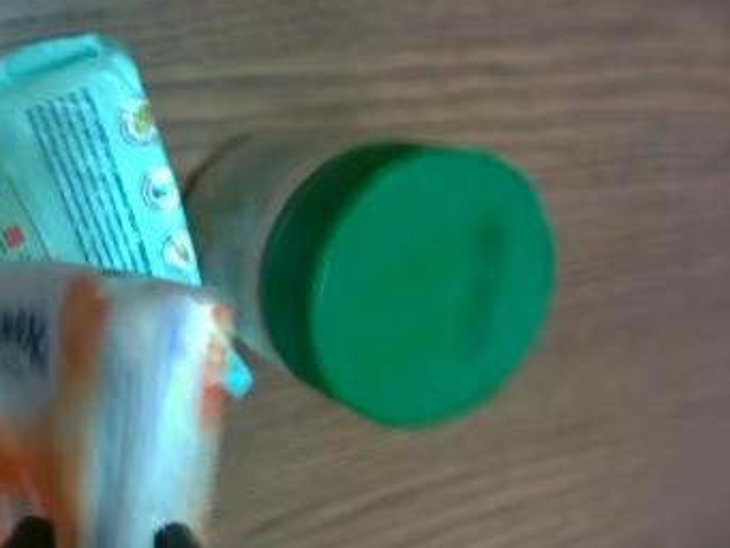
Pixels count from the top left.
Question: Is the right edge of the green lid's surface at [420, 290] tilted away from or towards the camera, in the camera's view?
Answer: Away from the camera.

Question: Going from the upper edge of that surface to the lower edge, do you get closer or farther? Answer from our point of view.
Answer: Farther.

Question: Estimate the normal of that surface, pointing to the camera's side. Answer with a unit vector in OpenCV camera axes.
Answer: x=0.58, y=0.21, z=-0.79

